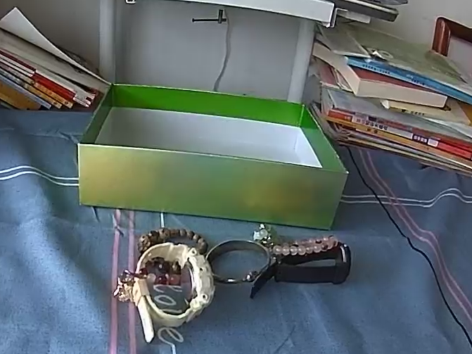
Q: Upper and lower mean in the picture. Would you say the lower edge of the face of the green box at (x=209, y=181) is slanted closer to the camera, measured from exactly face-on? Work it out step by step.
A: Normal (right, down, forward): x=0.08, y=0.49, z=-0.87
Result: No
